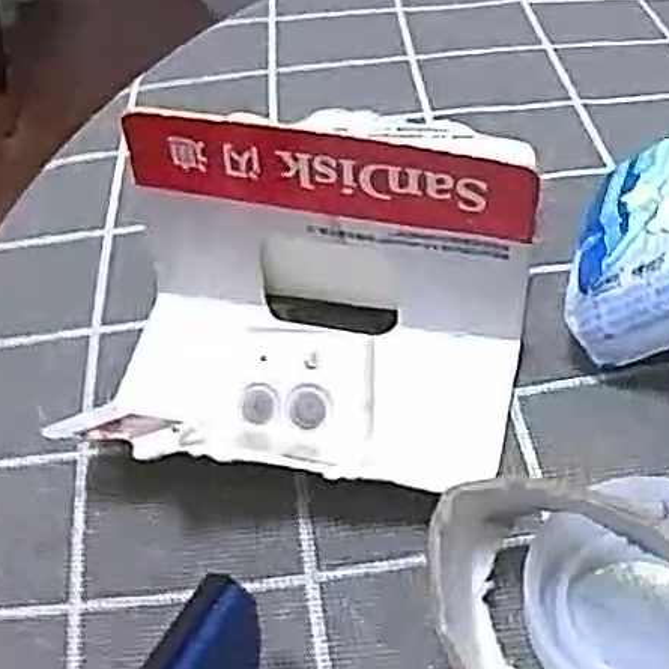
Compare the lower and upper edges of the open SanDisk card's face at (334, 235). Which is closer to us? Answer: the upper edge
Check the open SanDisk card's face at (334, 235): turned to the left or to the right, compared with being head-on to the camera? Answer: left
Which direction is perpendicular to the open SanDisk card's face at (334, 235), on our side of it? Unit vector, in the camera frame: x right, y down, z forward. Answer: [-0.26, 0.74, -0.62]
